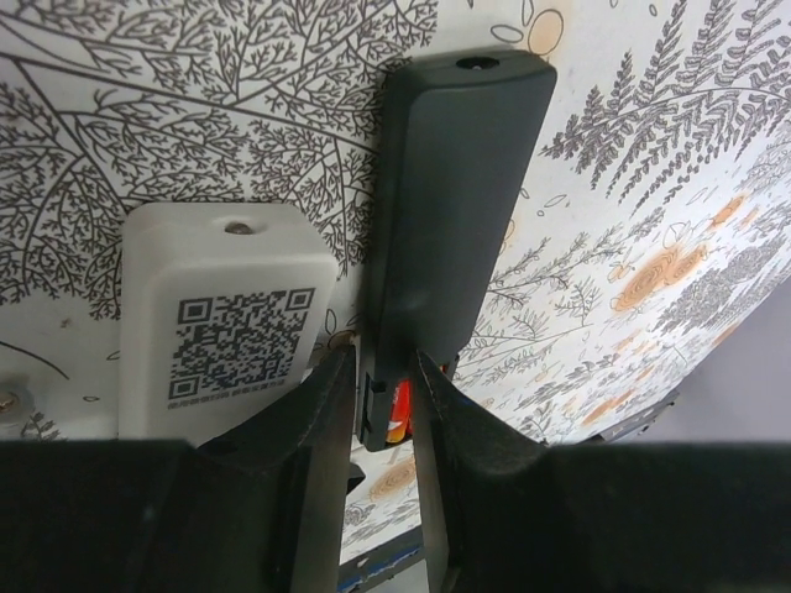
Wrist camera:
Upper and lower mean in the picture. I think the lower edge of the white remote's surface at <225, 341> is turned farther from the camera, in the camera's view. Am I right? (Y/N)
Y

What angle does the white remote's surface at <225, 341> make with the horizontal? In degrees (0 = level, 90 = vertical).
1 degree

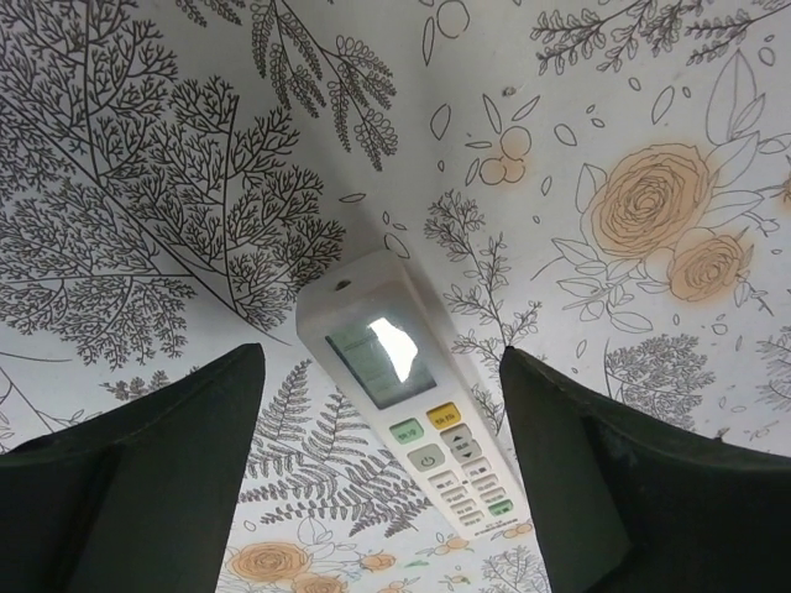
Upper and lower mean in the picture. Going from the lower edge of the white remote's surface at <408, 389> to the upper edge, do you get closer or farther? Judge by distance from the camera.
Closer

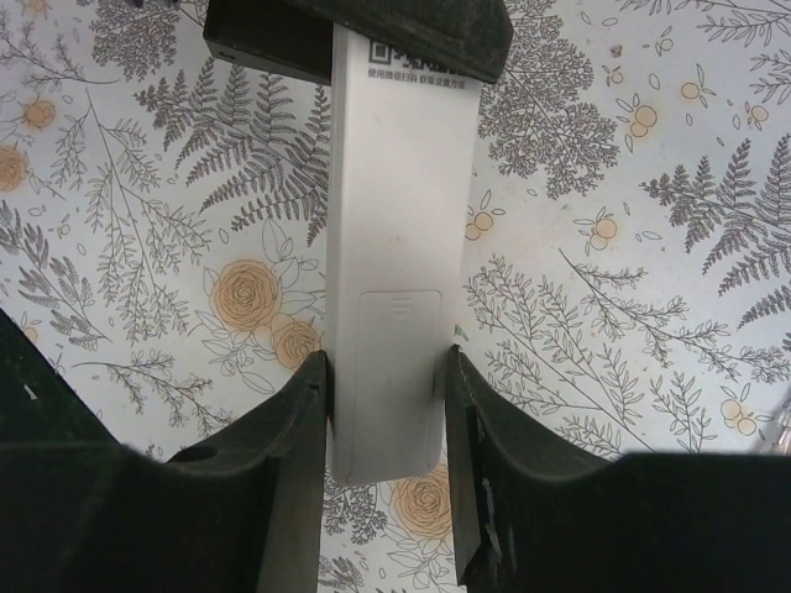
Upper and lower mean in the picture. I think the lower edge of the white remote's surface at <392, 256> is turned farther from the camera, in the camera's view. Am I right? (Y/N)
Y

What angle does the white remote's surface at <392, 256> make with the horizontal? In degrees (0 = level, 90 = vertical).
32 degrees

